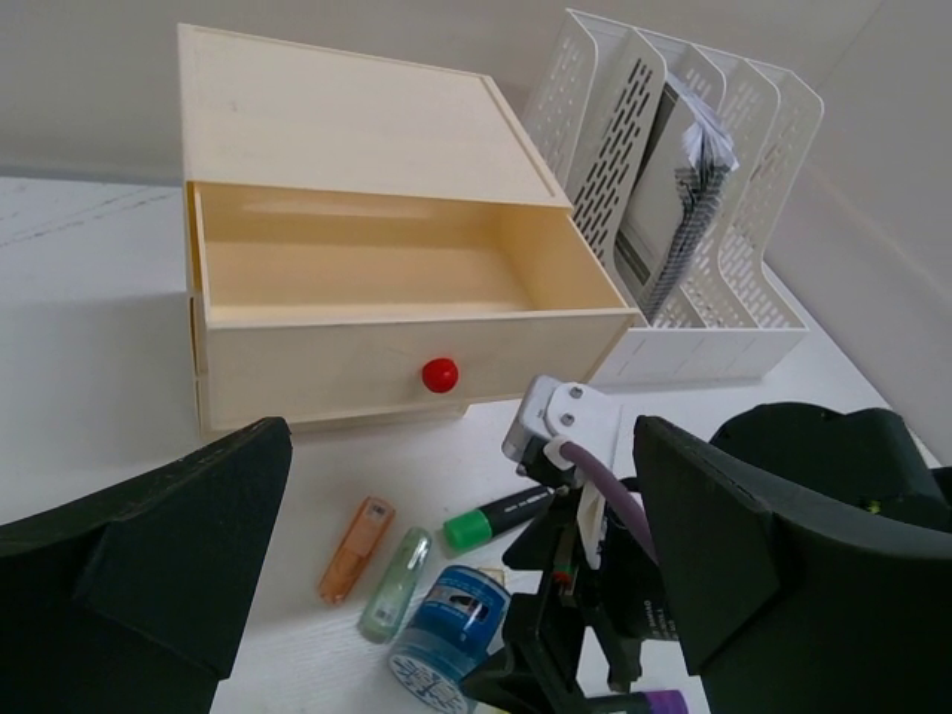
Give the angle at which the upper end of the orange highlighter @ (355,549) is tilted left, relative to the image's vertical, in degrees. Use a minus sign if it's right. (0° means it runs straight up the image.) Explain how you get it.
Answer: Ends: upper (383,500); lower (326,602)
Result: -29
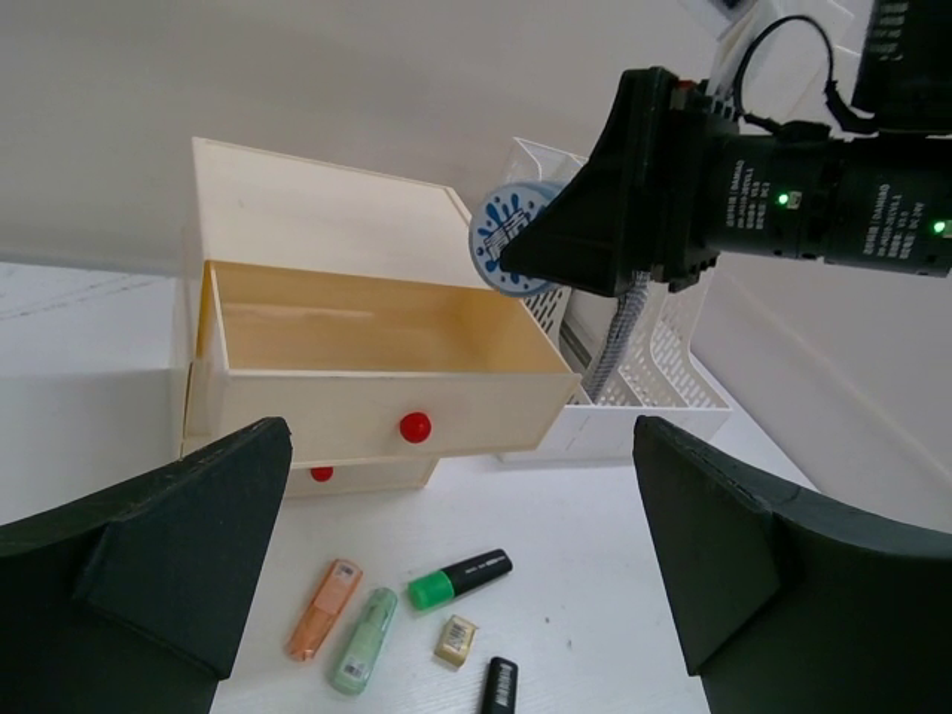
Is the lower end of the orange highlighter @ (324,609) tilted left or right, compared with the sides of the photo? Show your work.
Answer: Ends: lower (295,660); upper (351,562)
Result: left
